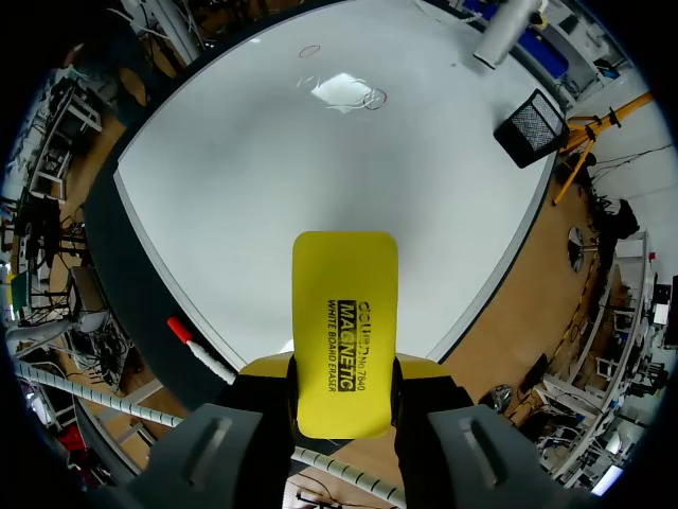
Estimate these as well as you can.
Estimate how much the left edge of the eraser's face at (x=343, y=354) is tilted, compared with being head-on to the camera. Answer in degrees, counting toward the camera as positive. 4
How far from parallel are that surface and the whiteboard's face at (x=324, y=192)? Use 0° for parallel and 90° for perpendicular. 8°.
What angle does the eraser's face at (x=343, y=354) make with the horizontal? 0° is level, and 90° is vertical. 8°.
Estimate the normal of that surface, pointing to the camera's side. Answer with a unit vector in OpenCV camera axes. (0.04, -0.20, -0.98)
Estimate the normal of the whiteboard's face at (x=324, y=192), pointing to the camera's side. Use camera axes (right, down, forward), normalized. (0.02, -0.07, -1.00)
